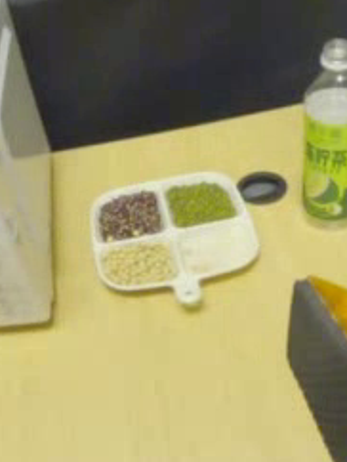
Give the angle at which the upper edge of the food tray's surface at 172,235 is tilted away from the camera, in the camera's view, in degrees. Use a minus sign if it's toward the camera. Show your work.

Normal (right, down, forward): x=-0.13, y=-0.67, z=-0.73
Result: 42

